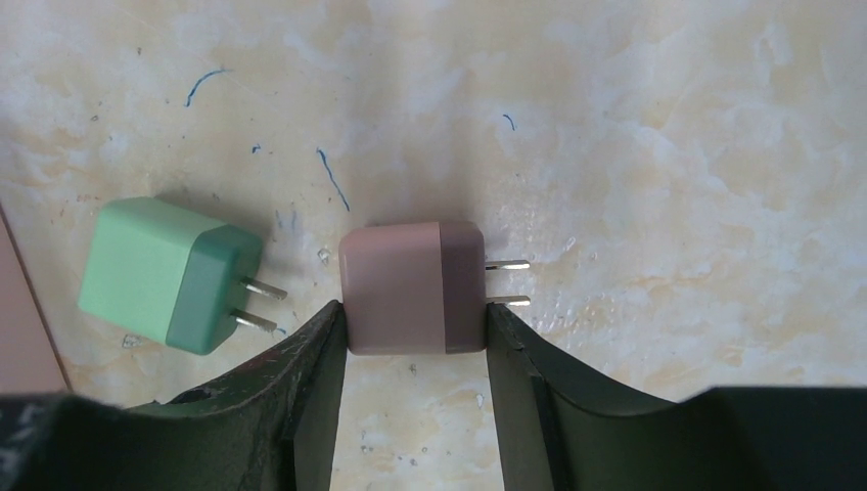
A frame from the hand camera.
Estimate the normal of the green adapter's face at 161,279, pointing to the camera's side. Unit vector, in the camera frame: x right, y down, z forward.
x=0.00, y=0.20, z=-0.98
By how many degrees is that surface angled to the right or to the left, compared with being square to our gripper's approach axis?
Left by 1 degree
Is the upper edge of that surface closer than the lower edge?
Yes
